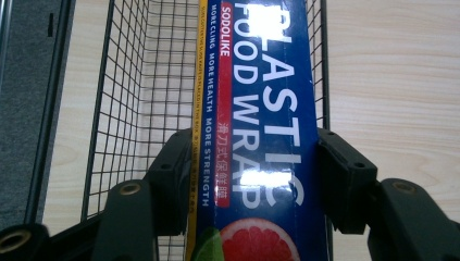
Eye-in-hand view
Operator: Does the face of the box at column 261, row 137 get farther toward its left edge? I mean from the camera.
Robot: No.
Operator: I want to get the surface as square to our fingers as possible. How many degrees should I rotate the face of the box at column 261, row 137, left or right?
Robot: Turn it left by 11°.
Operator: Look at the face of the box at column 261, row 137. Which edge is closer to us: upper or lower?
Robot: The lower edge.
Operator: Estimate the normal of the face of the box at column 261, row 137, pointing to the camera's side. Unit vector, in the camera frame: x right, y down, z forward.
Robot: [0.16, -0.29, -0.94]
